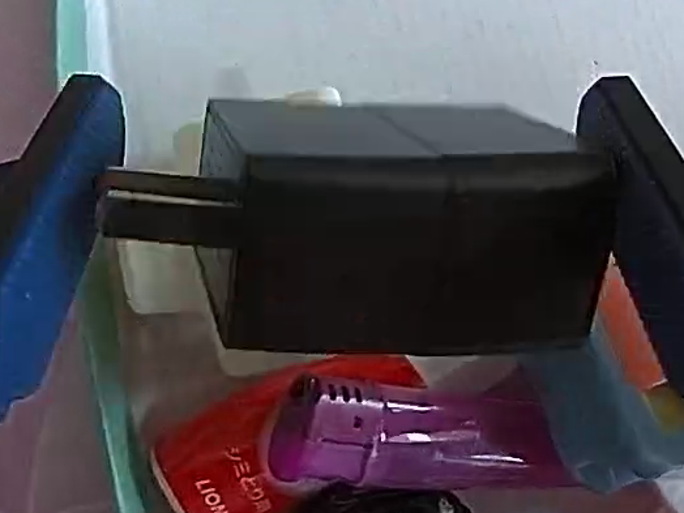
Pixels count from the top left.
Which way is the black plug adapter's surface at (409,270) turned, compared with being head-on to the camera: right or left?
right
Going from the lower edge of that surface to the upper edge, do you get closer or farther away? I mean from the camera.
closer
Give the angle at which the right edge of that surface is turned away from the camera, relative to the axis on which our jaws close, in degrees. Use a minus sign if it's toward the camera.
4
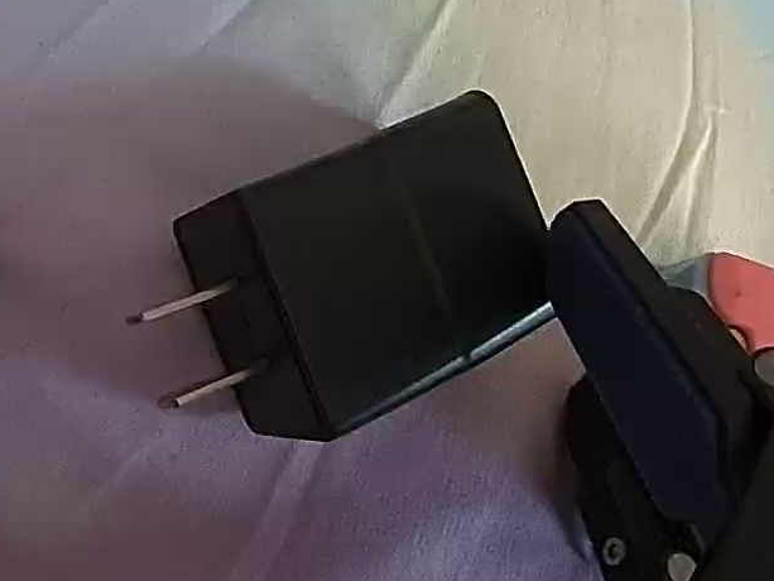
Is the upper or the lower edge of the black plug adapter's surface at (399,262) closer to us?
lower
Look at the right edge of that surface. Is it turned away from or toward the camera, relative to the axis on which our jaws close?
away
